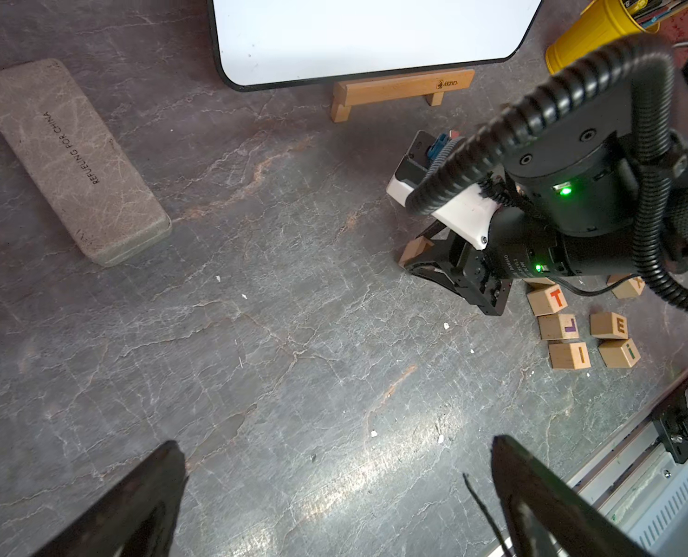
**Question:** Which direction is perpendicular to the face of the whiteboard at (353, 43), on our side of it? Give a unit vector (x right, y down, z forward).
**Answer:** x=0.49, y=0.75, z=-0.44

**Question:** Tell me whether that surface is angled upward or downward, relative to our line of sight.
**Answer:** Downward

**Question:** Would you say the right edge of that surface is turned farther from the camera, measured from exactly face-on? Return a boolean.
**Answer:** True

